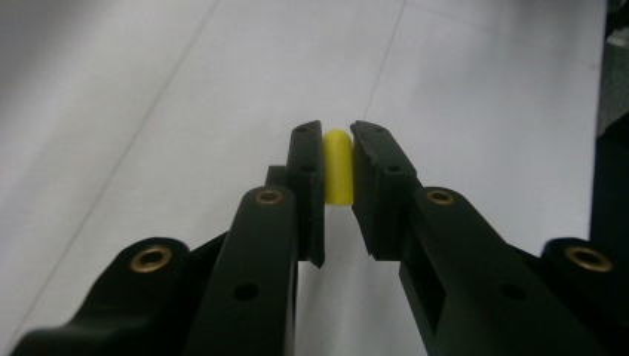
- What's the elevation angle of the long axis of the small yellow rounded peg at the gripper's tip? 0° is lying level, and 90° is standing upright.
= 9°
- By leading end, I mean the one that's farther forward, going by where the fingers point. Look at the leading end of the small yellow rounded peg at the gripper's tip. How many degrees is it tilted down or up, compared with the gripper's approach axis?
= 63° up
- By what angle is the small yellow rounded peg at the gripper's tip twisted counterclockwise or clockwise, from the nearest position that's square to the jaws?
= 0°
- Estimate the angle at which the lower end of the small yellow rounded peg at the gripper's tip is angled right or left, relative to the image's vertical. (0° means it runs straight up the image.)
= 1° right
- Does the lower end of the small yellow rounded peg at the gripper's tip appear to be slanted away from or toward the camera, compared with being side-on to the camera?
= Toward
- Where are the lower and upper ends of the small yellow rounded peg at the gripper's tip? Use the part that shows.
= (x=339, y=205) and (x=338, y=129)
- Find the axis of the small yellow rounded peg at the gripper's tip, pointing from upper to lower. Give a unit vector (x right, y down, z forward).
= (0.00, 0.99, -0.16)
